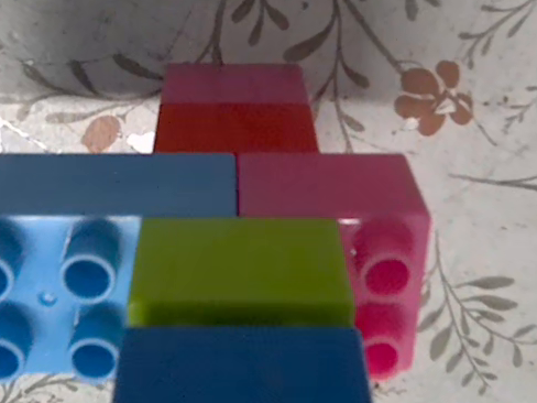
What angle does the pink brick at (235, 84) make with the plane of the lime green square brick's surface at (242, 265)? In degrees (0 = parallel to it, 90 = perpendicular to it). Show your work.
Ends: left (162, 83); right (308, 85)
Axis, right to left (right, down, forward): [-1.00, -0.01, -0.03]
Other normal: [0.01, -0.80, -0.60]
Result: 0 degrees
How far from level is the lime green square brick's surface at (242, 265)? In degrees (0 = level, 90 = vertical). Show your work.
Normal (right, down, forward): [0.01, -0.80, -0.60]
Up: [0.04, 0.54, -0.84]
Result: 86 degrees
